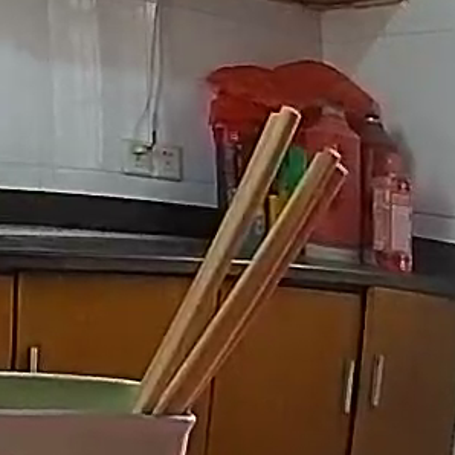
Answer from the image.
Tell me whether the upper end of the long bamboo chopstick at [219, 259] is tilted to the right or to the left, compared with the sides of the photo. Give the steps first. Ends: upper [288, 106]; lower [141, 410]
Result: right
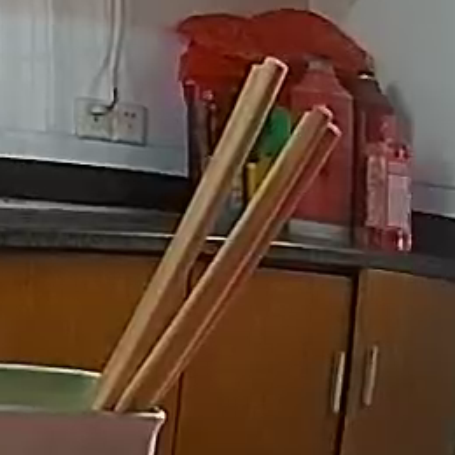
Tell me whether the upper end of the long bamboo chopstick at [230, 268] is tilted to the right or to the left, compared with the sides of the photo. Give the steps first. Ends: upper [329, 112]; lower [123, 422]
Result: right
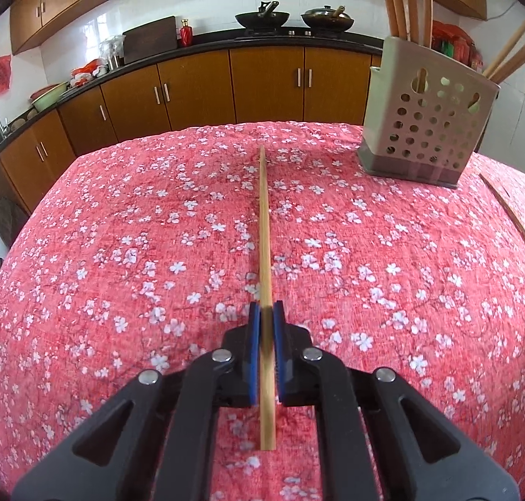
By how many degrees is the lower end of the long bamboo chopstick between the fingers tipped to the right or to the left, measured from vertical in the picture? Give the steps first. Ends: lower [268, 450]; upper [262, 145]
Result: 1° right
